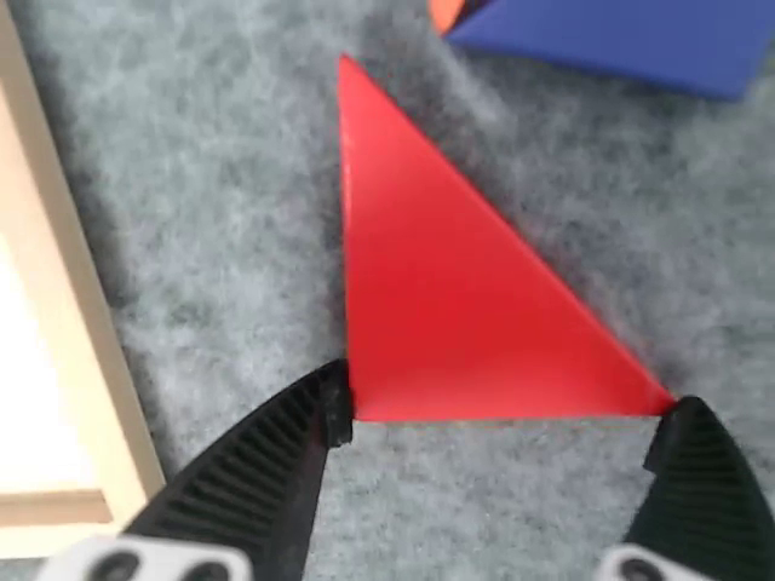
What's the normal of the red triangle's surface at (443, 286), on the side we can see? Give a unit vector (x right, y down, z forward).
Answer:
x=-0.07, y=0.40, z=-0.92
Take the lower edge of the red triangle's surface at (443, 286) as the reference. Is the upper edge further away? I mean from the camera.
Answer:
No.
